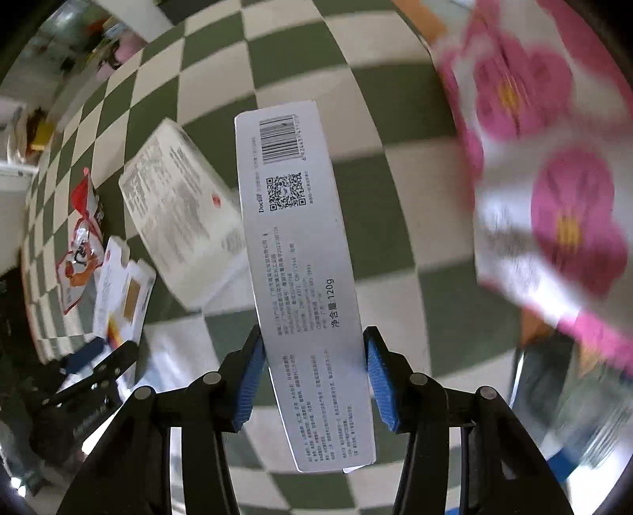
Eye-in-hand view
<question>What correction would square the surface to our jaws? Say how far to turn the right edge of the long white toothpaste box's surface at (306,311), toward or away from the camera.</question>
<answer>turn it toward the camera by 2 degrees</answer>
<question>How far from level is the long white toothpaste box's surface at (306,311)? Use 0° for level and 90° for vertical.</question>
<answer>12 degrees</answer>
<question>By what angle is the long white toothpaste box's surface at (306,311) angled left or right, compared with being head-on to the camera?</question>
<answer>0 degrees</answer>
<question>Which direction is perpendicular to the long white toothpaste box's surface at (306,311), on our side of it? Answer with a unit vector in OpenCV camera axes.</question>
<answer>x=0.05, y=-0.10, z=-0.99</answer>
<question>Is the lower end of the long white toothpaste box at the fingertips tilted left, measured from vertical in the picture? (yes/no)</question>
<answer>no</answer>
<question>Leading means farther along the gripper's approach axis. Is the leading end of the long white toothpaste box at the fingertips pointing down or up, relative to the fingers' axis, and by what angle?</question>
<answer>up by 73 degrees</answer>
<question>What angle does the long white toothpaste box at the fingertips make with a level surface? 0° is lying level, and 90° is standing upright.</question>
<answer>4 degrees</answer>
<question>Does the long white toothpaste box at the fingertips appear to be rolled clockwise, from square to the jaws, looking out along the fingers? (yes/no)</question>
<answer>no</answer>
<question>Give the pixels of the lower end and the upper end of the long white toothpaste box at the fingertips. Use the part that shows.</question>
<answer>(340,472) and (270,105)</answer>
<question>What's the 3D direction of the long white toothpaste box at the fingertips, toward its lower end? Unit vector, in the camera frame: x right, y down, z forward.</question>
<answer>x=0.19, y=0.98, z=-0.08</answer>
